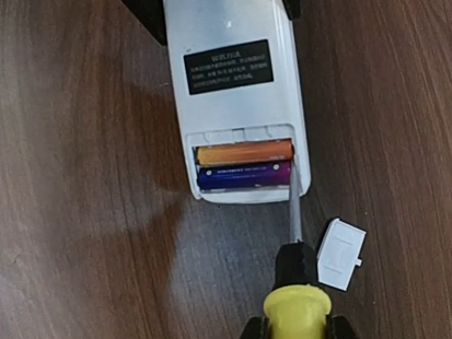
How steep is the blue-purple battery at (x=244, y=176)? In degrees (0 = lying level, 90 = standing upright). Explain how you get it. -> Ends: right (x=291, y=172); left (x=198, y=180)
Axis, left to right (right, down, forward): x=0.93, y=-0.08, z=-0.35
Up: x=0.24, y=-0.12, z=-0.96
Result: 35 degrees
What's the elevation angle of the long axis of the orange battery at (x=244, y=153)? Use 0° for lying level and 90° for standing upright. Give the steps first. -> Ends: right (x=292, y=149); left (x=196, y=158)
Axis, left to right (right, down, forward): x=0.93, y=-0.07, z=-0.35
Up: x=0.24, y=-0.12, z=-0.96
Result: 35 degrees
